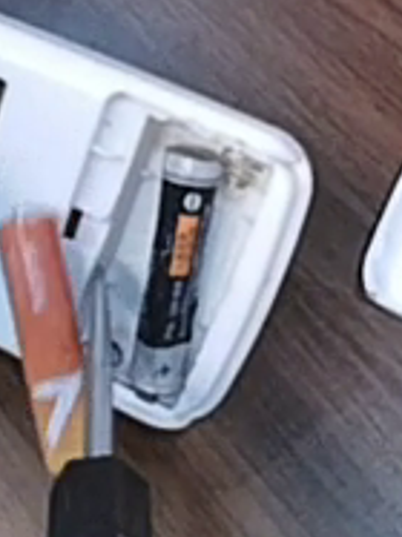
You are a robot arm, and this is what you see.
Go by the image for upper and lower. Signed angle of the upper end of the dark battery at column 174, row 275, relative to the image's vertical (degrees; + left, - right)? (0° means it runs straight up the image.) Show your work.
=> Ends: upper column 195, row 148; lower column 153, row 401
Result: -10
